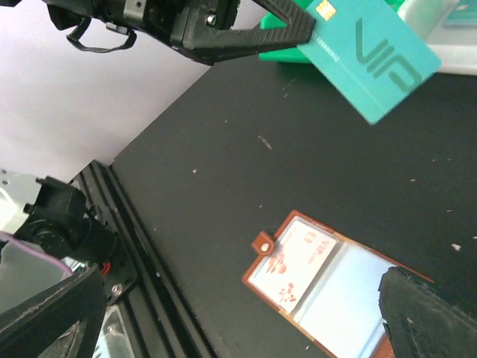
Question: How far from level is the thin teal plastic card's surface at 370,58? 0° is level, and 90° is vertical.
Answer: 48°

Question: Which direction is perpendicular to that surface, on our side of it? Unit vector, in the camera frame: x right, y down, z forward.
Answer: [-0.21, 0.16, -0.97]

